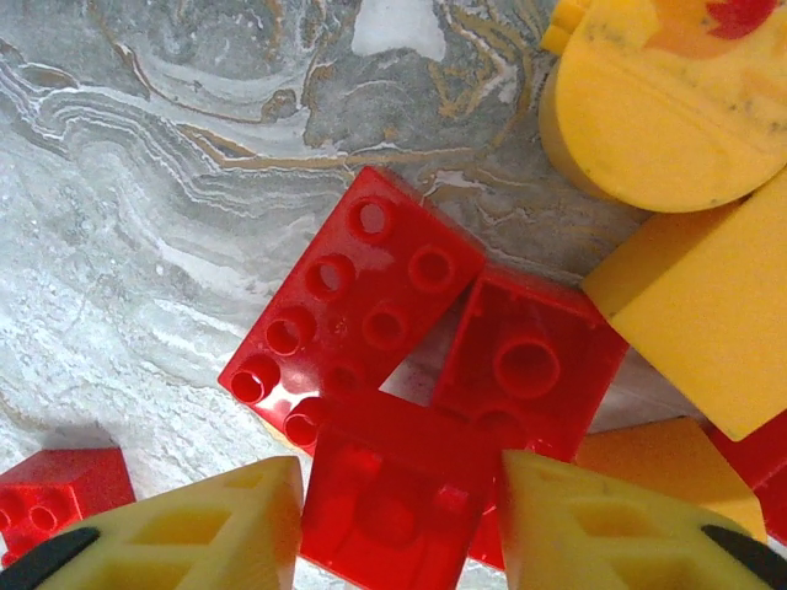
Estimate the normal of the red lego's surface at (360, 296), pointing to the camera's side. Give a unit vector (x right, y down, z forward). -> (-0.18, 0.23, -0.96)
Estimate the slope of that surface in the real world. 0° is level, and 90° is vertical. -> 1°
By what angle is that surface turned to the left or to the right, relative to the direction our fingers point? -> 10° left
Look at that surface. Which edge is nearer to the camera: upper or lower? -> upper
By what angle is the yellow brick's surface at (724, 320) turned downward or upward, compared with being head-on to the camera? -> 18° down
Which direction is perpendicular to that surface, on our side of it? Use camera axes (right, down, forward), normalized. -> (-0.20, 0.24, -0.95)
